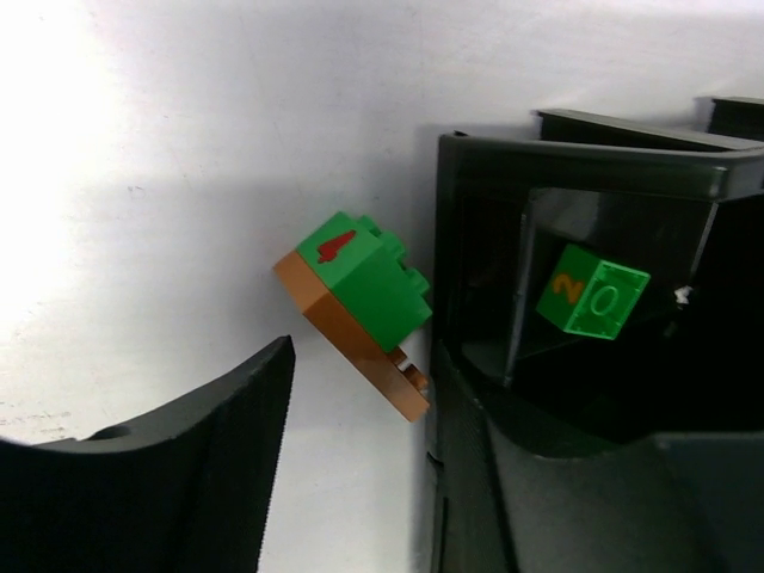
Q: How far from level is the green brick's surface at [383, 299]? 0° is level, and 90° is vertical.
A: 3 degrees.
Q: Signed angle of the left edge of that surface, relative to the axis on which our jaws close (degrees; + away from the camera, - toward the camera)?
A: -26
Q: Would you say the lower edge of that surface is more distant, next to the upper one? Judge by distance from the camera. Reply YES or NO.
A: YES
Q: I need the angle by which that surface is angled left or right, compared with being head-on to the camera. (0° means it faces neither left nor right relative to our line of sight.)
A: 28 degrees right.
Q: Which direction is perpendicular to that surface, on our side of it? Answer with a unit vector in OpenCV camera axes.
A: [0.43, 0.38, -0.82]
